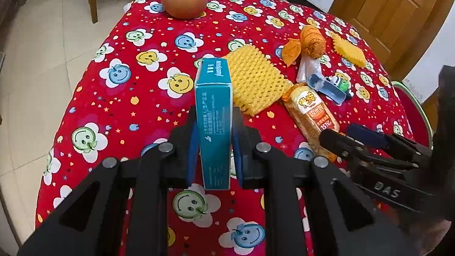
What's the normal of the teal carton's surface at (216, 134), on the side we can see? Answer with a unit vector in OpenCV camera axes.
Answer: (0.04, 0.58, -0.81)
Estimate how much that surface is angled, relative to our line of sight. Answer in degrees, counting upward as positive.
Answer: -38
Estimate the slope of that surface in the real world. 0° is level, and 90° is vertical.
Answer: 61°
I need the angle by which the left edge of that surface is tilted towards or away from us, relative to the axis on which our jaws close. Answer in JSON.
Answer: {"direction": "away", "degrees": 1}
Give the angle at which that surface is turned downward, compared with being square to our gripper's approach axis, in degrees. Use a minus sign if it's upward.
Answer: 1
